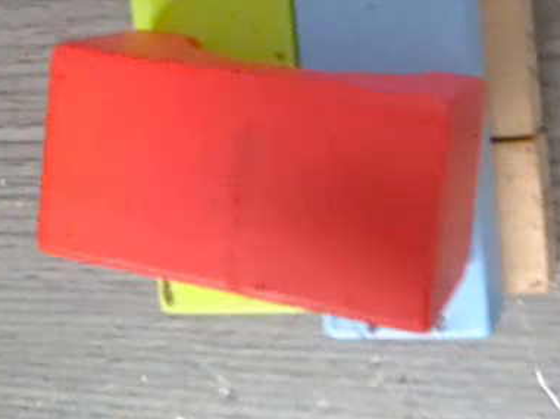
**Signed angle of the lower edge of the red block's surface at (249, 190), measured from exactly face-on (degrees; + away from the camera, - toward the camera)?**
12

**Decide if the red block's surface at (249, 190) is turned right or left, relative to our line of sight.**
Left

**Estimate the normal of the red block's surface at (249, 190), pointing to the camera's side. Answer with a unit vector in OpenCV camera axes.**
x=-0.39, y=0.20, z=-0.90

